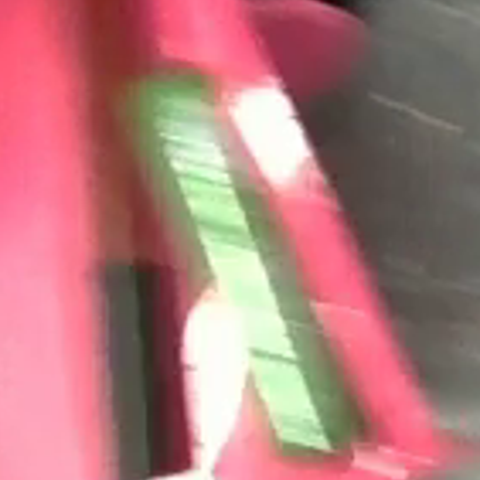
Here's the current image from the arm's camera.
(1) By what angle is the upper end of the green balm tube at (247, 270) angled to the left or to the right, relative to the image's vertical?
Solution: To the left by 27 deg.
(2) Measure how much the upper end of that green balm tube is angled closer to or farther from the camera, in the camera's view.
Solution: Farther from the camera by 12 deg.
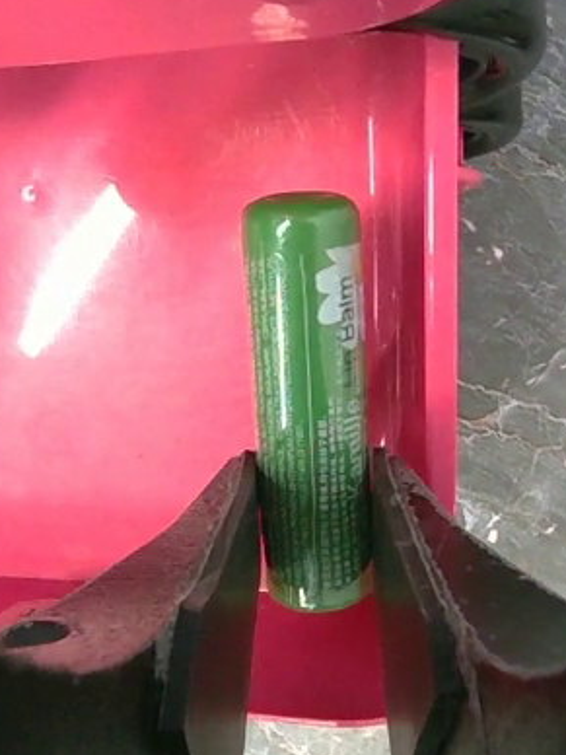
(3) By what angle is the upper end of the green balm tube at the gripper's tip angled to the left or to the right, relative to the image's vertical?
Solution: To the left by 2 deg.
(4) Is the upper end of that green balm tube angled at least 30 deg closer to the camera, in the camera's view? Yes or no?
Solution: No.
